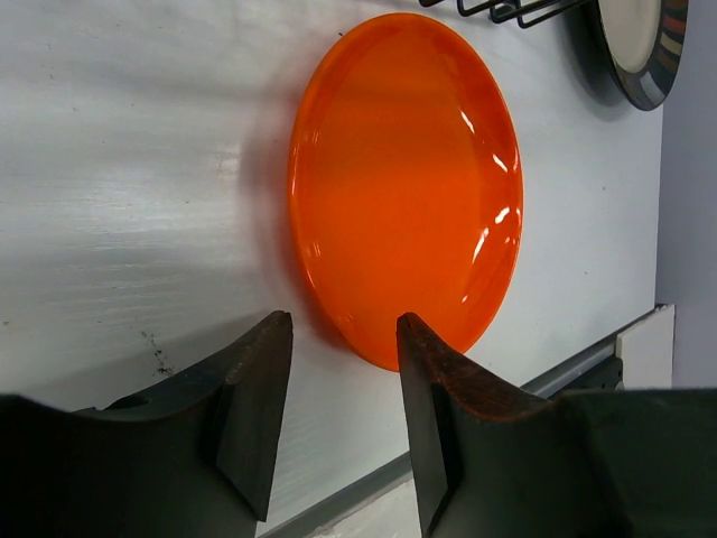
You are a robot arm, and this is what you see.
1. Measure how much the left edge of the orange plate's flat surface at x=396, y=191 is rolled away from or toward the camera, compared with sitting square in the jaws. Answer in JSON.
{"direction": "toward", "degrees": 40}
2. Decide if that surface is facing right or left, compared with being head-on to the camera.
Right
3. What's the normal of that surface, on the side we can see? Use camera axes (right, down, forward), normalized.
(0.63, 0.09, -0.77)
